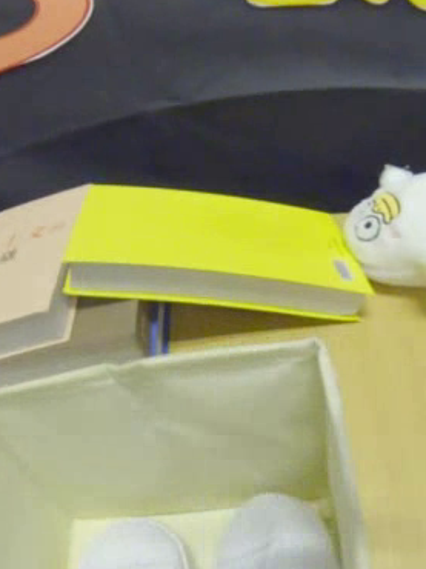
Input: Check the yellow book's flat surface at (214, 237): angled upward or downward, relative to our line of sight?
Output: Up
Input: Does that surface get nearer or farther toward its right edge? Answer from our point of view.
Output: Farther
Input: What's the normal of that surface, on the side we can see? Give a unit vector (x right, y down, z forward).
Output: x=0.22, y=-0.77, z=-0.59
